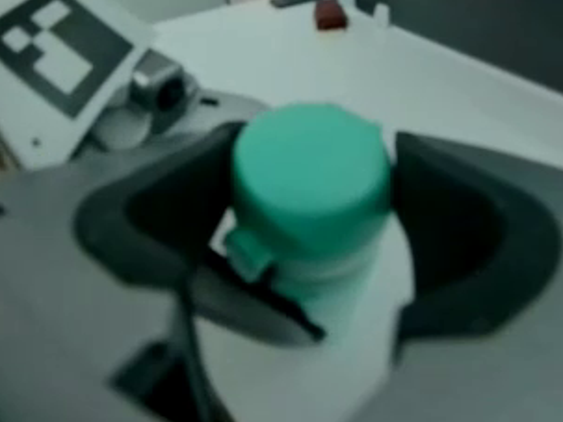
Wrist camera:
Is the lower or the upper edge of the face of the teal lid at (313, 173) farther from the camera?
The upper edge
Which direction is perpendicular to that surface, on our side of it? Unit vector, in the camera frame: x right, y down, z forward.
x=-0.05, y=-0.19, z=-0.98
